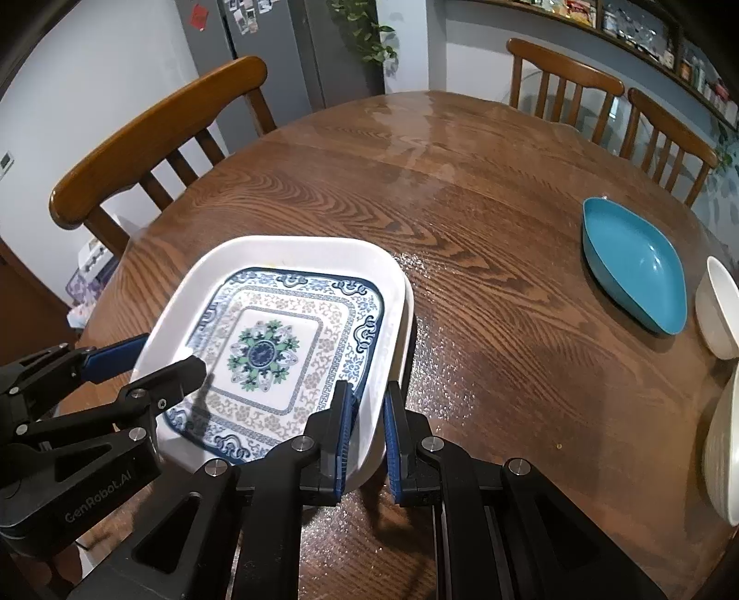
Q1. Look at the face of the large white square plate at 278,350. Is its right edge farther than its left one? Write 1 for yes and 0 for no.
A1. 0

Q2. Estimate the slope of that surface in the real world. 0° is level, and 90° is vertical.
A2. 2 degrees

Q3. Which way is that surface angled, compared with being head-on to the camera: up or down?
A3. up

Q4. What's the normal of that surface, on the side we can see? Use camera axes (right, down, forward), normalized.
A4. x=-0.13, y=-0.54, z=-0.84

